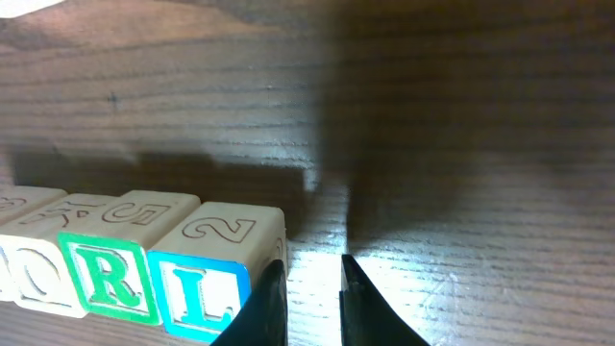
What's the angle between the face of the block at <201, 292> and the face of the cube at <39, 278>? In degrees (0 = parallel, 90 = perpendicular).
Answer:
3°
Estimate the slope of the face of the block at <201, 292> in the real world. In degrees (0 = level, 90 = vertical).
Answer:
3°
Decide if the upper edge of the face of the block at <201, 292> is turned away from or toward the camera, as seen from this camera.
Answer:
toward
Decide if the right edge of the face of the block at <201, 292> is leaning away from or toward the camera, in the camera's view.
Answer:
toward
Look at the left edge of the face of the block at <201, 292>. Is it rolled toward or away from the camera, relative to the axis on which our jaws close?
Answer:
away
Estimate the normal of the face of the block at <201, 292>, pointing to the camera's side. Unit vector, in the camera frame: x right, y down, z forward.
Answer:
(-0.19, 0.31, -0.93)
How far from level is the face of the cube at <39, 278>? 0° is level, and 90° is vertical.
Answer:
1°
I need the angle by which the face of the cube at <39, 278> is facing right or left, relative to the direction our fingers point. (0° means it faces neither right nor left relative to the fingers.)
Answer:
left by 13°
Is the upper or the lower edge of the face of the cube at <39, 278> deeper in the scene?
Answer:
lower
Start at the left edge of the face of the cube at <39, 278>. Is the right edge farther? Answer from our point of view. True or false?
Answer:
false
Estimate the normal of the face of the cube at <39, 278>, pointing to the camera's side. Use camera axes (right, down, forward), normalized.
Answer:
(-0.22, 0.35, -0.91)
